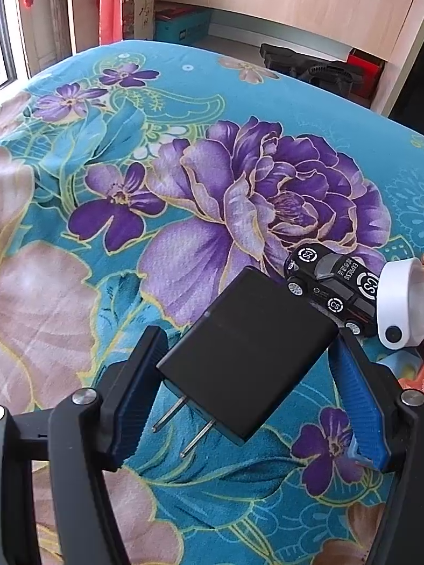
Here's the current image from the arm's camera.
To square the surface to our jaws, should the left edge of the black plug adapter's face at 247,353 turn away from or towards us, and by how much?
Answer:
turn it away from us by 1°
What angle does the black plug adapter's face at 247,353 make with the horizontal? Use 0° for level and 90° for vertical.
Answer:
7°
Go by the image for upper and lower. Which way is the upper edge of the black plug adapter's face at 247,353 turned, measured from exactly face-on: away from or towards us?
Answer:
away from us
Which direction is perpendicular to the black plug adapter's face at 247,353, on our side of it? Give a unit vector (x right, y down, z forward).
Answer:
[-0.05, -0.45, -0.89]
